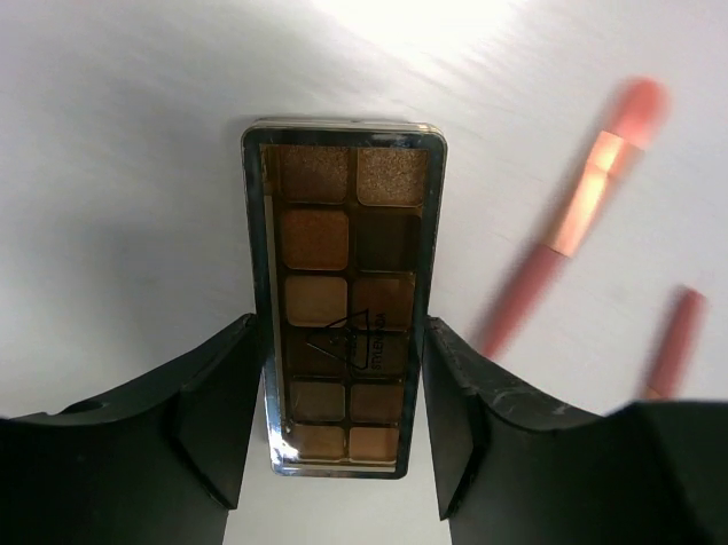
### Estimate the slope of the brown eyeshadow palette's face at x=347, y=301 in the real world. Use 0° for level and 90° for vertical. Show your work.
Normal (right, down, forward): x=0.05, y=0.42, z=-0.91
Up: x=0.17, y=0.49, z=-0.86
Result: 8°.

